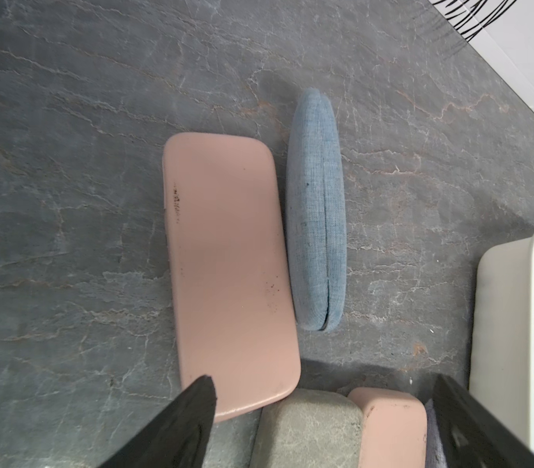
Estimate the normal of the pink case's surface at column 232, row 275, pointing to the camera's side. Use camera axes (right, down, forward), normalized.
(0.24, -0.18, -0.95)
